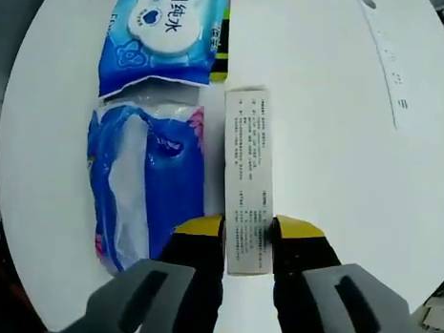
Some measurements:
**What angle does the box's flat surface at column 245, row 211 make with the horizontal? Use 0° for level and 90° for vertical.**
16 degrees

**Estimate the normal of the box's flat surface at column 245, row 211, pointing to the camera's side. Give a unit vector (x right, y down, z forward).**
[-0.11, -0.18, -0.98]

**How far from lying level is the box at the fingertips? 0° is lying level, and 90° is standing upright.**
7 degrees

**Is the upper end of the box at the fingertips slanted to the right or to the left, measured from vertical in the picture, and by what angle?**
0 degrees

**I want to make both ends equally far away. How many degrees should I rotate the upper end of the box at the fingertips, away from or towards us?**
turn it 4 degrees towards us

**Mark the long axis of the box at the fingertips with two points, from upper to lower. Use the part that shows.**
column 249, row 90 and column 248, row 274

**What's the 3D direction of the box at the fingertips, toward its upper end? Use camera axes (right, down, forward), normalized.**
[0.04, -0.99, 0.13]

